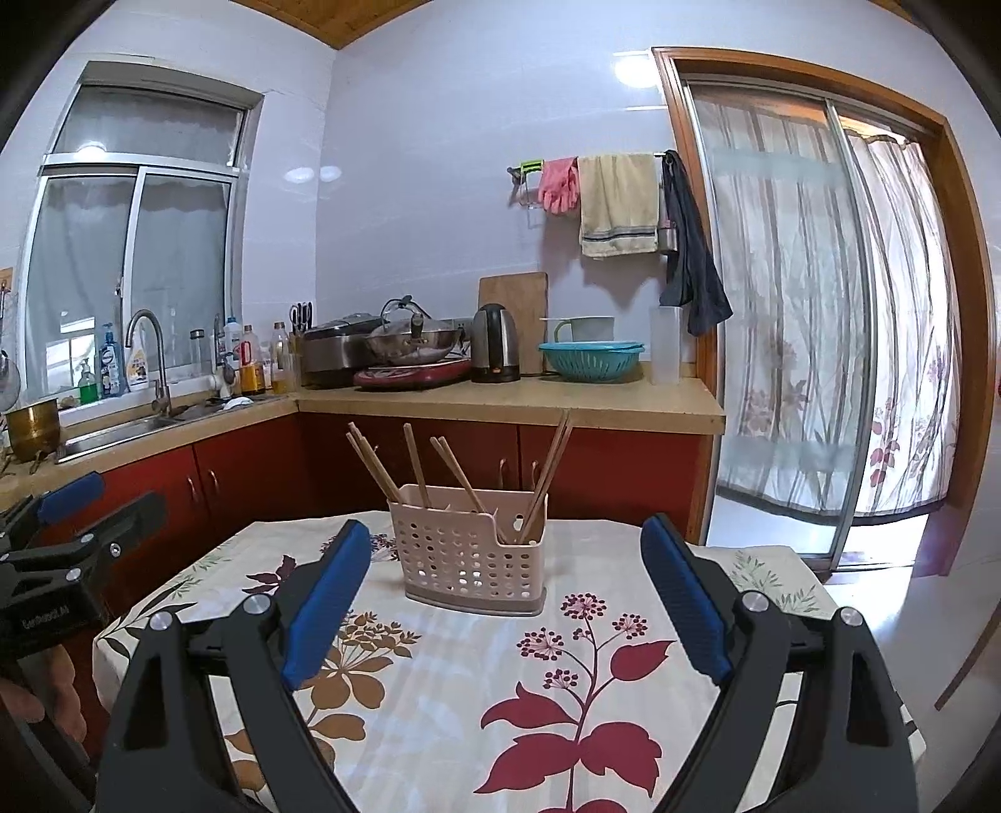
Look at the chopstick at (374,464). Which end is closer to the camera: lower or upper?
the upper end
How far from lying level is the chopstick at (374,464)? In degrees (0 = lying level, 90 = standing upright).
67°
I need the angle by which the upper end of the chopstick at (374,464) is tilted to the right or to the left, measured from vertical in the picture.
32° to the left
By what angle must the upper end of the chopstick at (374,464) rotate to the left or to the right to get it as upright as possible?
turn it 23° to the right
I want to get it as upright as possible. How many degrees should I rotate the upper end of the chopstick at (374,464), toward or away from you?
turn it 4° away from me
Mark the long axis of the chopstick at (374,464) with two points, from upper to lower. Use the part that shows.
(349,422) and (400,505)
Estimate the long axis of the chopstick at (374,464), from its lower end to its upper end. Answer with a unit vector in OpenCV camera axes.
(-0.38, -0.86, -0.35)
